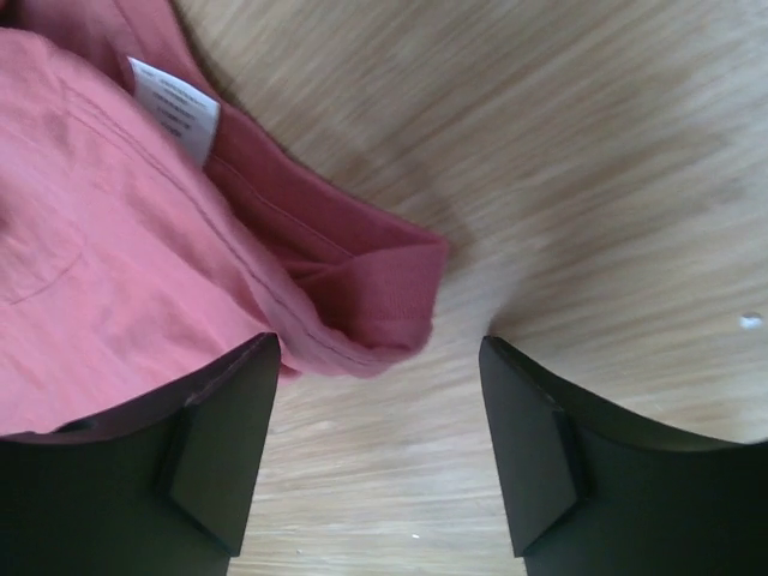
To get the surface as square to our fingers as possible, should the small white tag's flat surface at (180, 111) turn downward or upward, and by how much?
turn it 20 deg down
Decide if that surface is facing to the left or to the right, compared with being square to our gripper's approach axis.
left
